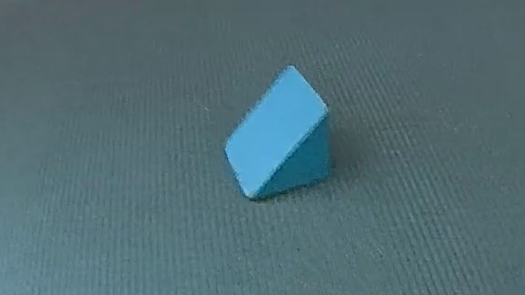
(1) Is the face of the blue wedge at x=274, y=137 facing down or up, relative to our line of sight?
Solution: up
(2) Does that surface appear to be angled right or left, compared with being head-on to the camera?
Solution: left
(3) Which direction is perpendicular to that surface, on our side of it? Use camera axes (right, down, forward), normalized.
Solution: x=-0.72, y=-0.36, z=-0.59
